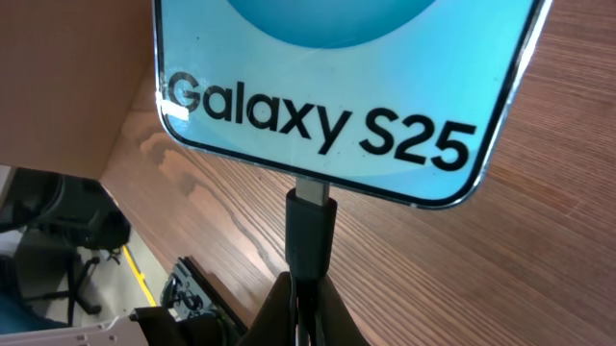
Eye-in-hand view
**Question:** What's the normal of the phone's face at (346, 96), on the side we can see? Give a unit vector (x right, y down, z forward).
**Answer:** [-0.35, 0.30, -0.89]

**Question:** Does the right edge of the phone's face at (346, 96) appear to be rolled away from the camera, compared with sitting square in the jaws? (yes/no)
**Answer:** No

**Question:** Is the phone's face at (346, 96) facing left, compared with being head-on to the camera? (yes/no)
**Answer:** Yes

